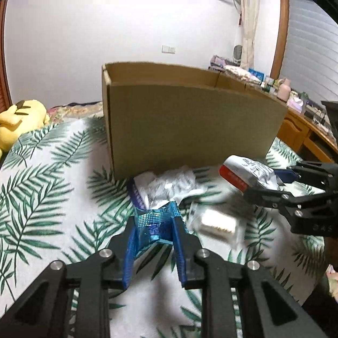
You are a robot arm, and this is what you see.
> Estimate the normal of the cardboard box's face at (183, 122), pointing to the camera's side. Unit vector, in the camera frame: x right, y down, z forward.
x=0.36, y=0.68, z=-0.64
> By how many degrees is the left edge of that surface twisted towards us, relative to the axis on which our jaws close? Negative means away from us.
18
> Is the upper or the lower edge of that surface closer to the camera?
Upper
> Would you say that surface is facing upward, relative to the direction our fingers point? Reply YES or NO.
NO
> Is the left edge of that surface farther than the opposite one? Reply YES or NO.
NO
